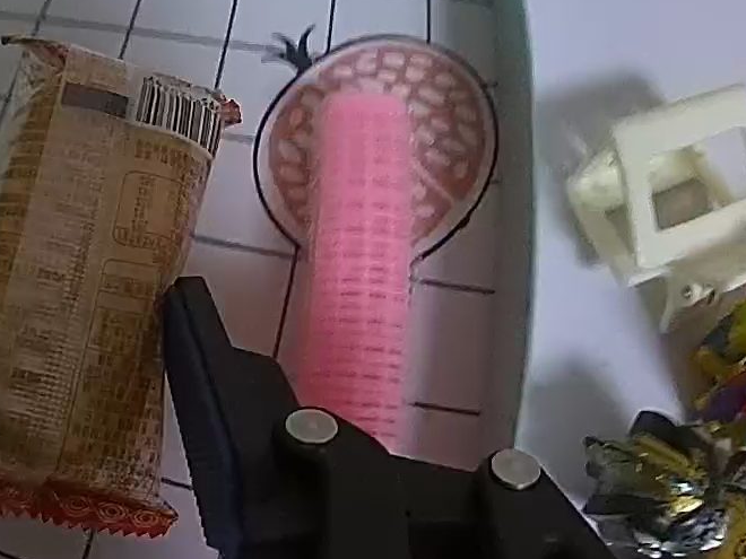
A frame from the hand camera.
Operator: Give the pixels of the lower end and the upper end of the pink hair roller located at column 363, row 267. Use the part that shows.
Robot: column 348, row 444 and column 363, row 89
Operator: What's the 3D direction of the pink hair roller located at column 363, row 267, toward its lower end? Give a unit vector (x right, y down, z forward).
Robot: [-0.02, 0.95, -0.32]
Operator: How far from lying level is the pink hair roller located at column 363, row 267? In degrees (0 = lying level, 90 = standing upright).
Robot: 2 deg.
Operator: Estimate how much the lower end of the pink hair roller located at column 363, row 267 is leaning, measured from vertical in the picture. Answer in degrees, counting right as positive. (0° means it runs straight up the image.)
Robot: -2
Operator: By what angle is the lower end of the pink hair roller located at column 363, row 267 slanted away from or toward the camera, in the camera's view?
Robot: 21 deg toward the camera.
